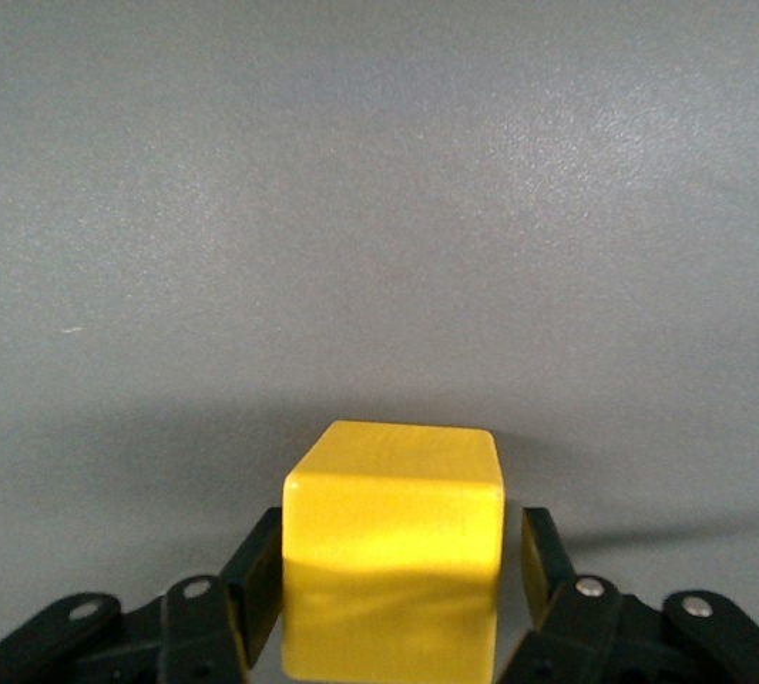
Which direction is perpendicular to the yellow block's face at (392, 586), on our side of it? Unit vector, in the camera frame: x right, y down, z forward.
x=-0.09, y=0.07, z=-0.99

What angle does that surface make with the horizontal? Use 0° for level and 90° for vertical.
2°

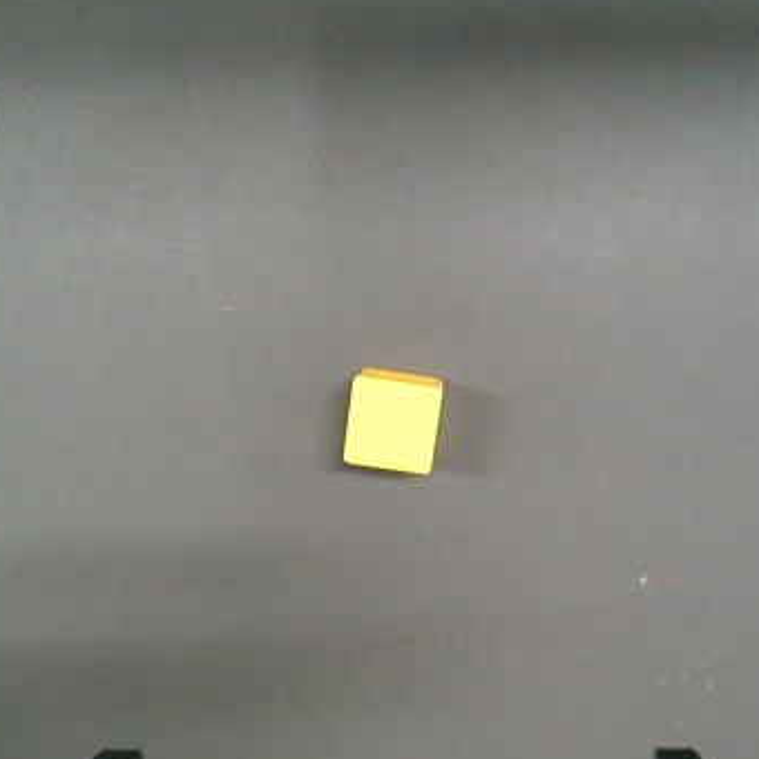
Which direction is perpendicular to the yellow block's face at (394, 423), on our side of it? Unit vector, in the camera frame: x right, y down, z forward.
x=0.00, y=0.09, z=-1.00

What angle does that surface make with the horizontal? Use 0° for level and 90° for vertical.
4°

